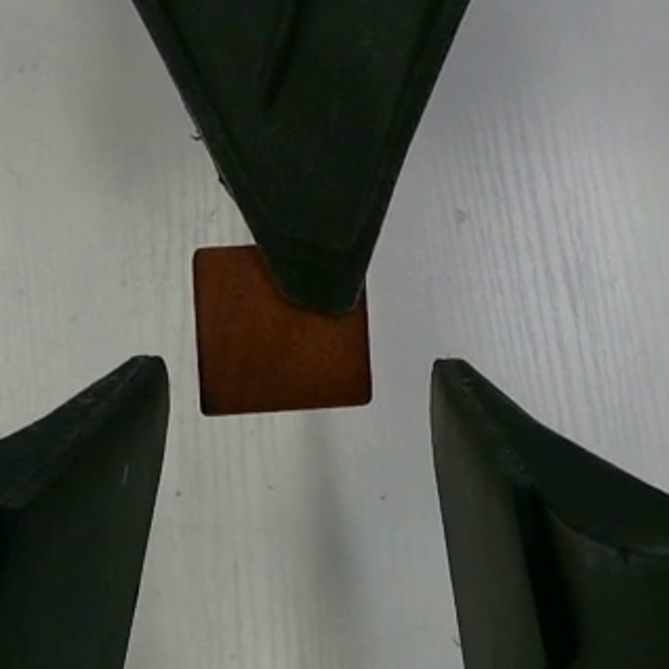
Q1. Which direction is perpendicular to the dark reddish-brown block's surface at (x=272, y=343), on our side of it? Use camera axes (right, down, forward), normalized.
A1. (0.10, 0.05, -0.99)

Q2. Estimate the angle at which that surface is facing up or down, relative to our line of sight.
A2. 4° down

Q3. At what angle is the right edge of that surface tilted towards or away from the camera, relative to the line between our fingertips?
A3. 5° away

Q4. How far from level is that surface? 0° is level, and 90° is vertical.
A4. 10°

